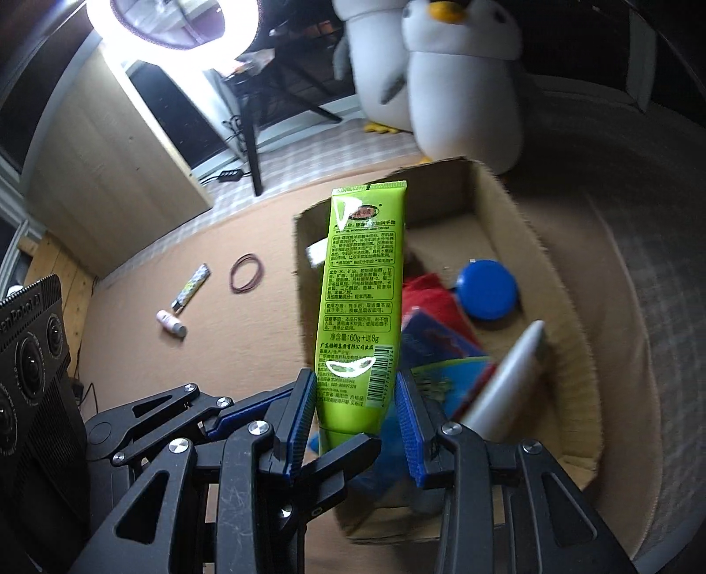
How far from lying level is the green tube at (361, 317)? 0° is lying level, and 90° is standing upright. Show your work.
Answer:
Ends: lower (348, 456); upper (372, 177)
Axis, upper to lower (right, down, forward): x=-0.09, y=0.95, z=-0.30
Up: x=-0.32, y=-0.43, z=-0.84
Result: 7 degrees
